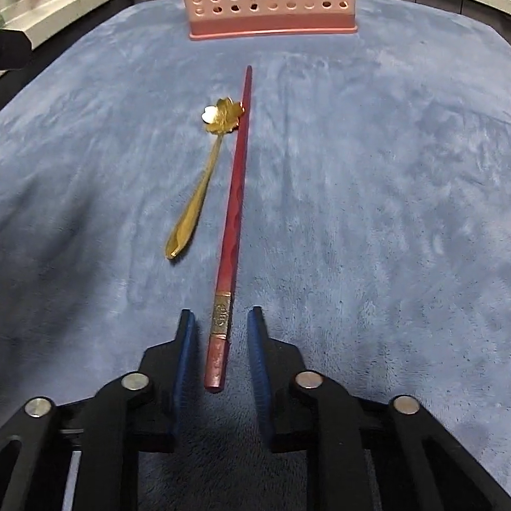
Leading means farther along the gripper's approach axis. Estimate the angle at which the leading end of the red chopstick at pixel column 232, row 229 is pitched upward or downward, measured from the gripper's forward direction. 42° up
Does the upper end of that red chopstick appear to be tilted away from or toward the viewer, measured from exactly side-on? Away
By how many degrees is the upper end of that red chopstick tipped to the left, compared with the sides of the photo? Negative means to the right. -6
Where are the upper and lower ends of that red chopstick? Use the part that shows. column 249, row 66 and column 212, row 392
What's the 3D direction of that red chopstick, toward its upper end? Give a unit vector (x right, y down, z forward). (0.05, -0.86, 0.51)
